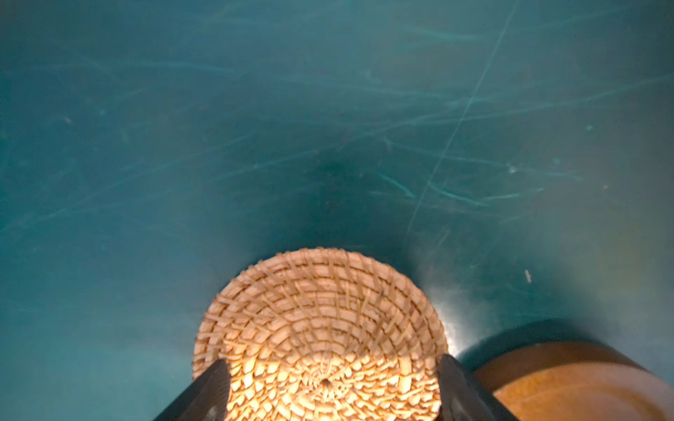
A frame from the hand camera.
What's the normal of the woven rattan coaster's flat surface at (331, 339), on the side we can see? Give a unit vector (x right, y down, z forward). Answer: x=-0.02, y=0.14, z=-0.99
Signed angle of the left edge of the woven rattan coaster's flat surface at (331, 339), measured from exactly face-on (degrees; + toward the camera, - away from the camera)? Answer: -3
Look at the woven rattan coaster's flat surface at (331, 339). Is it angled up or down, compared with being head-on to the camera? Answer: down
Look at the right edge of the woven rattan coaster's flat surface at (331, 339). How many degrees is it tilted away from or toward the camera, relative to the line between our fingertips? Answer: 2 degrees toward
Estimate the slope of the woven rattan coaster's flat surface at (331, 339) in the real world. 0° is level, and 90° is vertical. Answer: 5 degrees
